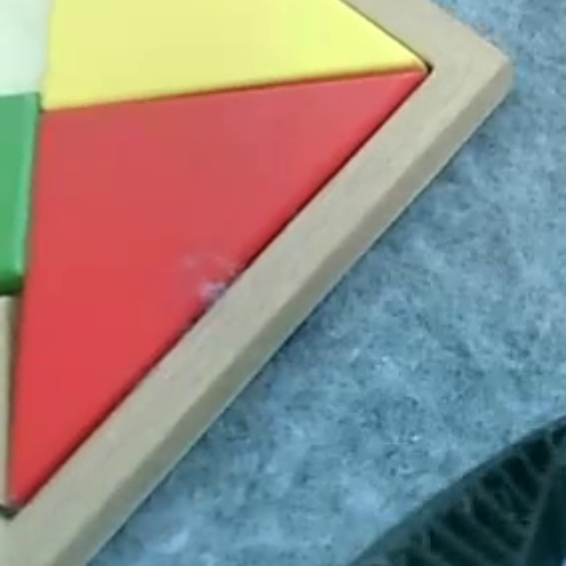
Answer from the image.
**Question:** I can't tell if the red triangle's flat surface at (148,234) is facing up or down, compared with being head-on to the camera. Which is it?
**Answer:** Up.

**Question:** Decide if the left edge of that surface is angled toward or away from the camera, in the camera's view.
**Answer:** Away from the camera.

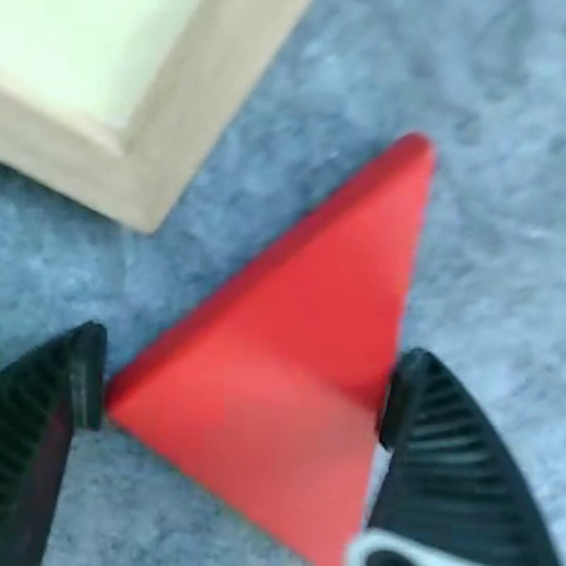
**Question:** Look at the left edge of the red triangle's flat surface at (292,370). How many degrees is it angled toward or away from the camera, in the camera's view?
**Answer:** 14 degrees toward the camera.

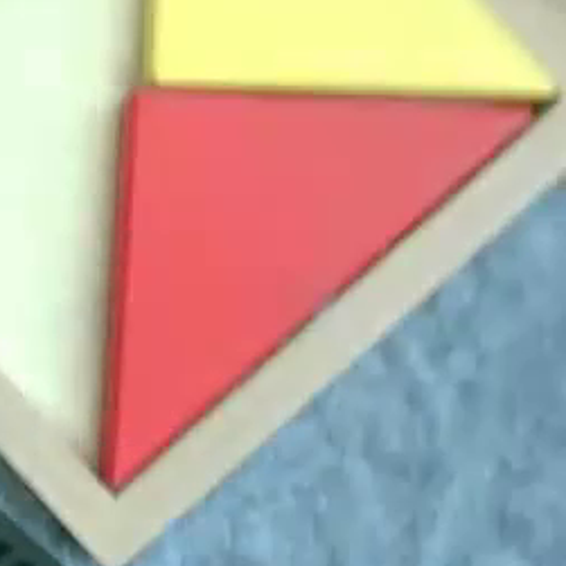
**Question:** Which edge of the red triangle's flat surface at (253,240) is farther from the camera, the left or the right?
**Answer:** The right edge.

